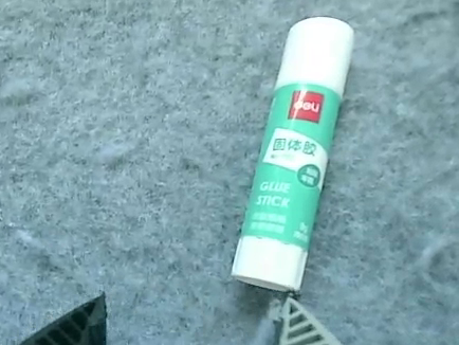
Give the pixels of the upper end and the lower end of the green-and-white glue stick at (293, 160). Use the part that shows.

(326, 17) and (263, 287)

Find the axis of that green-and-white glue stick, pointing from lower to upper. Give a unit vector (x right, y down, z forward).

[0.21, -0.93, 0.30]

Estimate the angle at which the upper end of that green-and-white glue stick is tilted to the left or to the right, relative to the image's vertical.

13 deg right.

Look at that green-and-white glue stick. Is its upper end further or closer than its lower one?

Further.

